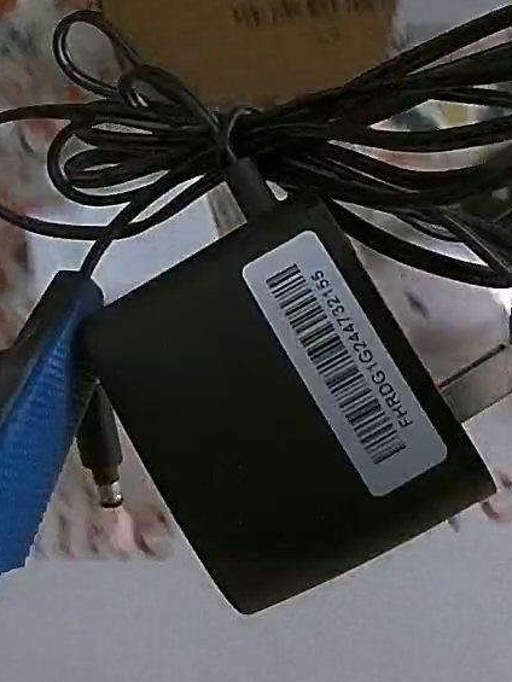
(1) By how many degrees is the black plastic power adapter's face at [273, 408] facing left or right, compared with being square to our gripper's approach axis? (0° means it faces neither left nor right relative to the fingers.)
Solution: left by 6 degrees
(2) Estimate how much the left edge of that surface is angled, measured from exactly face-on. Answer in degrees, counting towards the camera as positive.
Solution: -6
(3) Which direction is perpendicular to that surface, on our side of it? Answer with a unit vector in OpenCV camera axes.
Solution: (-0.13, -0.03, -0.99)
